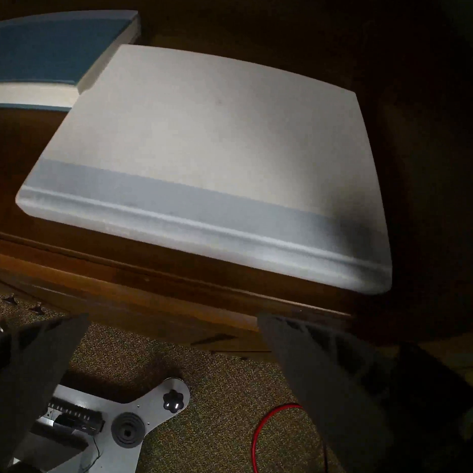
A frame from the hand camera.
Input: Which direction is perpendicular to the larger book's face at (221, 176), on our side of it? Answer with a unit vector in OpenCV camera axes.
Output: [0.24, -0.42, -0.87]
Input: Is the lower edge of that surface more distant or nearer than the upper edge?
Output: Nearer
